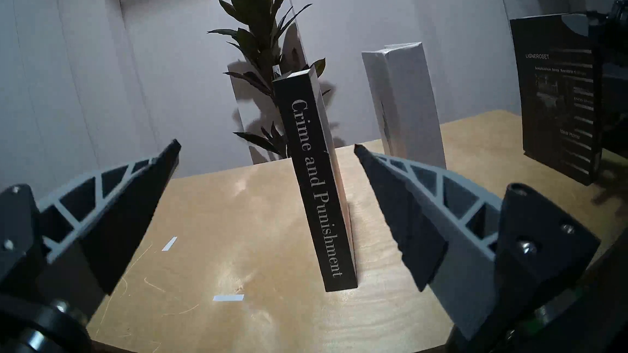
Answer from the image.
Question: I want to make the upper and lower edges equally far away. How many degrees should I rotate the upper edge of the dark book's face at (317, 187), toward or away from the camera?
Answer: Turn it 27° away from the camera

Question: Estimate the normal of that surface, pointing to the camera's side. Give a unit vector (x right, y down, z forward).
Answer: [0.01, 0.43, -0.90]

